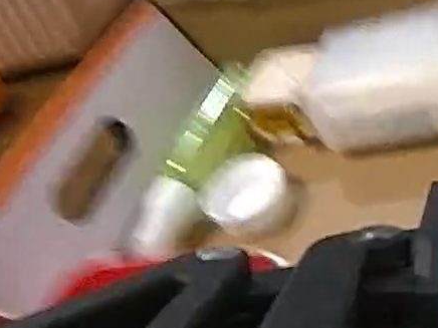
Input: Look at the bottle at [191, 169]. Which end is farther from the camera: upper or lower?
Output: The upper end.
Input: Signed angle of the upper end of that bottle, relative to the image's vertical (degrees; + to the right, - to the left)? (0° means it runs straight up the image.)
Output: 30
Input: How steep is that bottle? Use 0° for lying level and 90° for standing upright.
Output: 5 degrees.
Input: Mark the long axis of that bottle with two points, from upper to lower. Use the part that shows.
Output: [243, 81] and [141, 258]
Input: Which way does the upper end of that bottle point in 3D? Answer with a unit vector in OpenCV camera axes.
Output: x=0.45, y=-0.78, z=0.45
